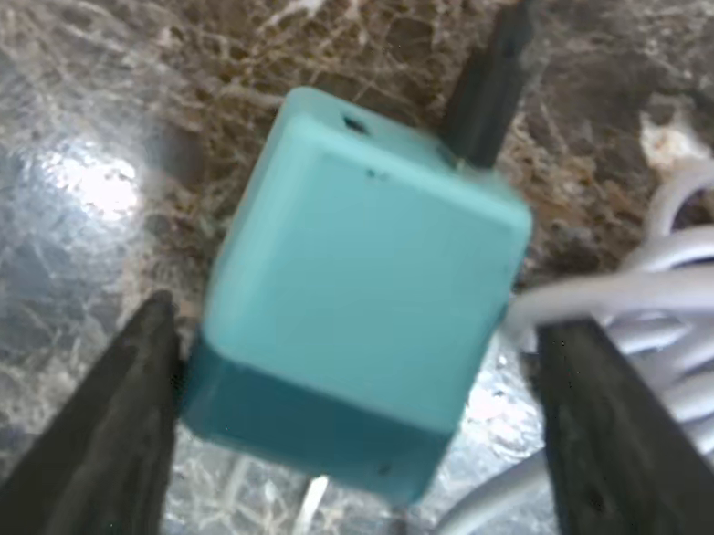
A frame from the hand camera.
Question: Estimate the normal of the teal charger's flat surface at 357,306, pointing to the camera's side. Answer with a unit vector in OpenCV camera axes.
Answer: [0.14, 0.42, -0.90]

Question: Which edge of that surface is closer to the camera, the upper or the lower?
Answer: Upper.

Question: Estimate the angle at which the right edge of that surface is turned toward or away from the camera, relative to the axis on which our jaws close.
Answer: 7° away.

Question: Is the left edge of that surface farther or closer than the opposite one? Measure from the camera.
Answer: Closer.

